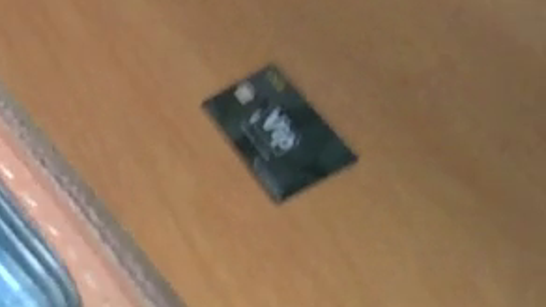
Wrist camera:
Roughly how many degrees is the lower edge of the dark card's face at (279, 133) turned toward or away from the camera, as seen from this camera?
30° toward the camera

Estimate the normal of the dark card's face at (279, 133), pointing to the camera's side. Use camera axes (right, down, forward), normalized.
x=-0.07, y=-0.47, z=-0.88

